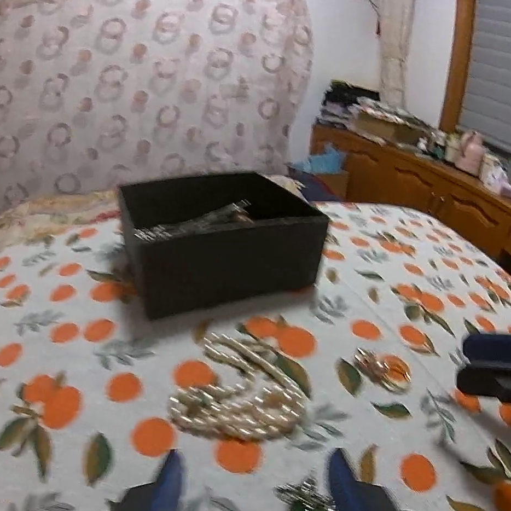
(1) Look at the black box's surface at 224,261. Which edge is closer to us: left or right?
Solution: left
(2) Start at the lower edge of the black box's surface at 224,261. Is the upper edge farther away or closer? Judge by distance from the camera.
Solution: closer
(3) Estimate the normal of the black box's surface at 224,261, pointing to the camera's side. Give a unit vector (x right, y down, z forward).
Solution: (0.43, 0.48, -0.77)
